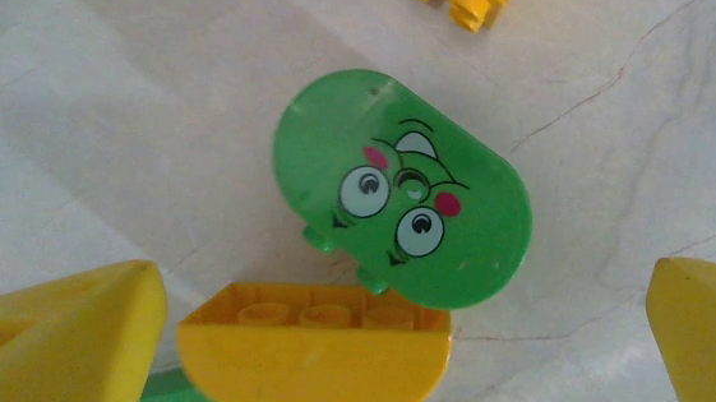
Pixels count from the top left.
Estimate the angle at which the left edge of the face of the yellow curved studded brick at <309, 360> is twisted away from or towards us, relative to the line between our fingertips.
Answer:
4 deg away
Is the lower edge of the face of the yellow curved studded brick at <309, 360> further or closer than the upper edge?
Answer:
further
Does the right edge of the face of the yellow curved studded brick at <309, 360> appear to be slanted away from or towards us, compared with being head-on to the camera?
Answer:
towards
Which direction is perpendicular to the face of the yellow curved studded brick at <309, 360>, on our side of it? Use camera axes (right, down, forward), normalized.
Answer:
(-0.16, 0.15, -0.98)
